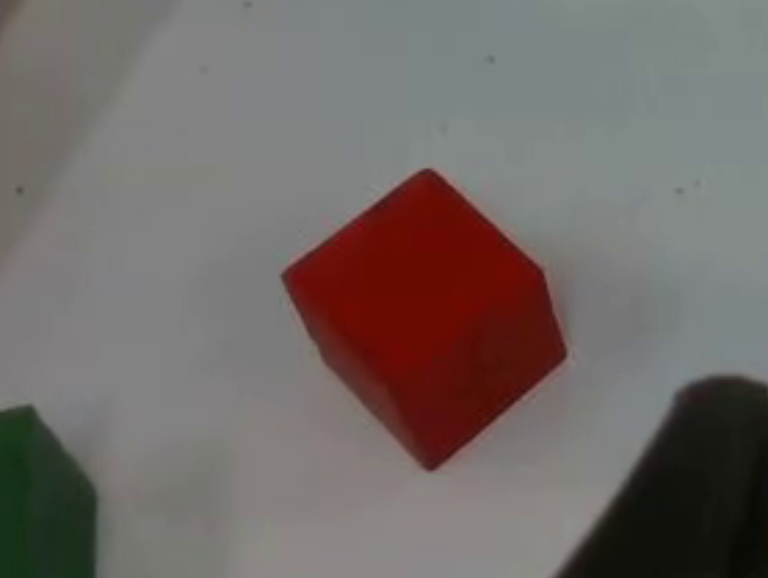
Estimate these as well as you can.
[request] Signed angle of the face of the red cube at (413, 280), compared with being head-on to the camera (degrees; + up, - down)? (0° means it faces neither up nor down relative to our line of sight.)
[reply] 31
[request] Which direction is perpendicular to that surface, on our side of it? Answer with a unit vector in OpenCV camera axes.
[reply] x=-0.24, y=-0.50, z=-0.83
